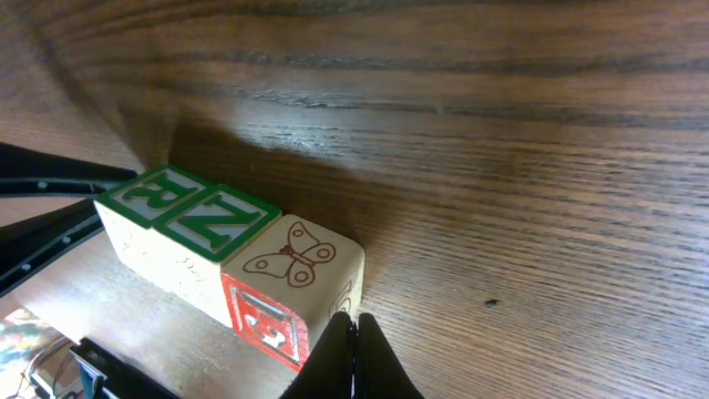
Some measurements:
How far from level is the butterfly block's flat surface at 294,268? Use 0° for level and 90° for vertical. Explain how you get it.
Normal (right, down, forward): x=0.05, y=-0.75, z=-0.66
Up: x=-0.49, y=0.49, z=-0.72
Result: 85°.
